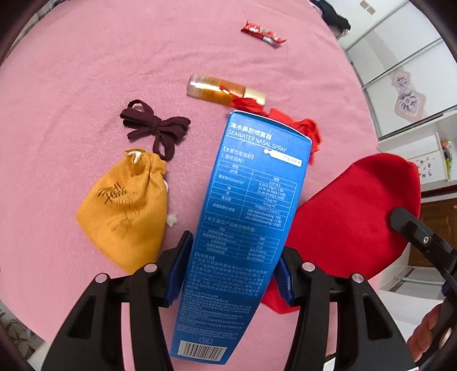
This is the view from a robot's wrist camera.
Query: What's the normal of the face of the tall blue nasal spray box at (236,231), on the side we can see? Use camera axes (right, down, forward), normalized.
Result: (0.08, 0.03, -1.00)
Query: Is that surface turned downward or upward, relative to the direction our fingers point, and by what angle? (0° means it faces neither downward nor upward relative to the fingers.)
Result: upward by 12°
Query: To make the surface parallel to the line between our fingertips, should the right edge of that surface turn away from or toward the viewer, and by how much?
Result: turn it toward the viewer by 4°
